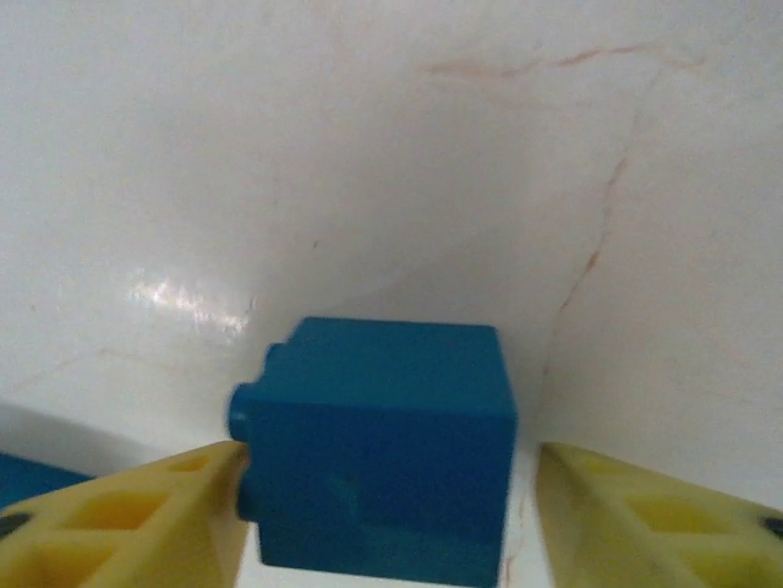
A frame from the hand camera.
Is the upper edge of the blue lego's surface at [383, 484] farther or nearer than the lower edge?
nearer

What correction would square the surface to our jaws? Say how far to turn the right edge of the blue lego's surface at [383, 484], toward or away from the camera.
turn it away from the camera by 6 deg

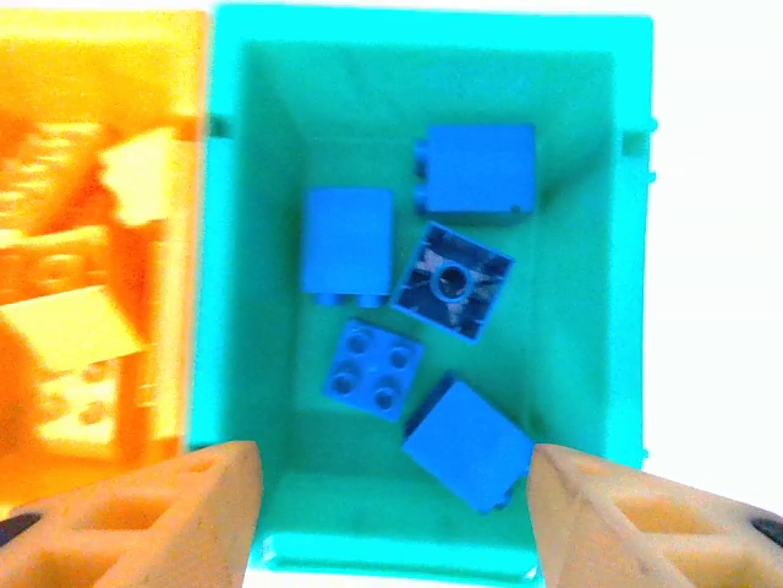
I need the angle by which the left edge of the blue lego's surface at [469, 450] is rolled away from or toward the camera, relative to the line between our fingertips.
away by 1 deg

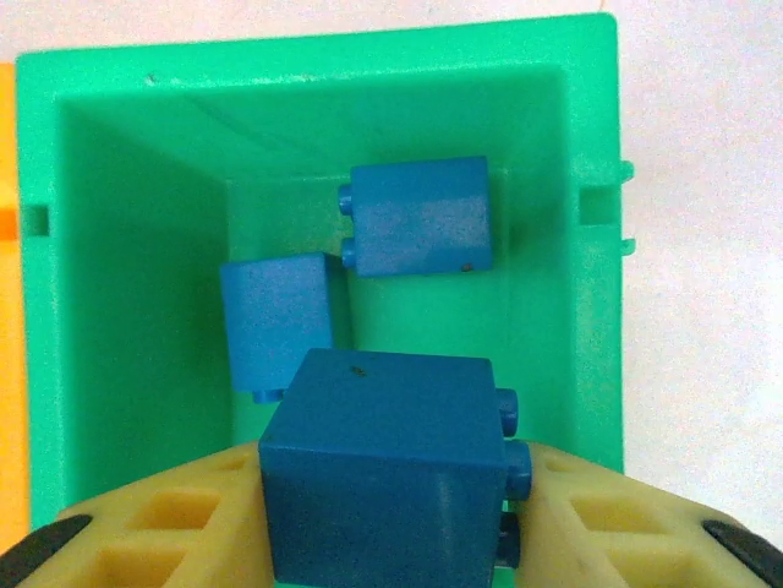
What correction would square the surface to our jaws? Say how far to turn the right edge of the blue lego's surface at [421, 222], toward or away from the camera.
turn it away from the camera by 6 deg

